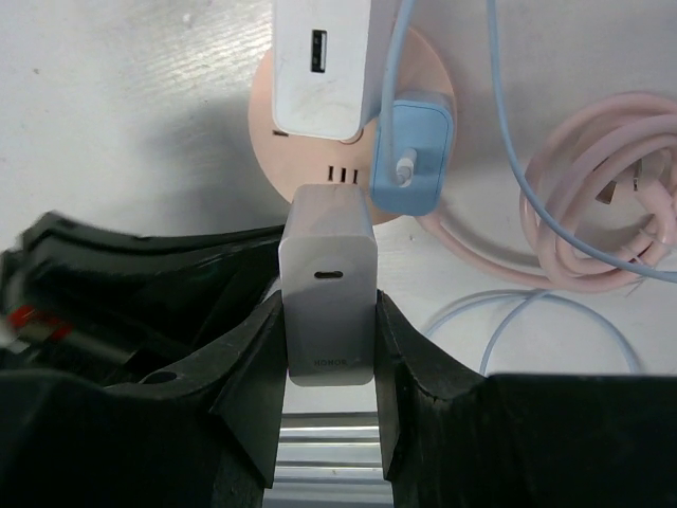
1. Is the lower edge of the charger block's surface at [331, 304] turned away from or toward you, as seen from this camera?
away
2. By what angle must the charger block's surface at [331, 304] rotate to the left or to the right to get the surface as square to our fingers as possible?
turn it left by 2 degrees
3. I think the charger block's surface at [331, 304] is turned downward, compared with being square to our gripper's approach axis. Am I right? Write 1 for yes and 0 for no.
0
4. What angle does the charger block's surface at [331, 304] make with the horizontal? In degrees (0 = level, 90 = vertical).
14 degrees
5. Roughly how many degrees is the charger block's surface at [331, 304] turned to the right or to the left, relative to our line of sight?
left by 1 degree
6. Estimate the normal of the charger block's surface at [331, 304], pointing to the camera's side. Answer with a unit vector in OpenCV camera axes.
(0.01, 0.39, -0.92)
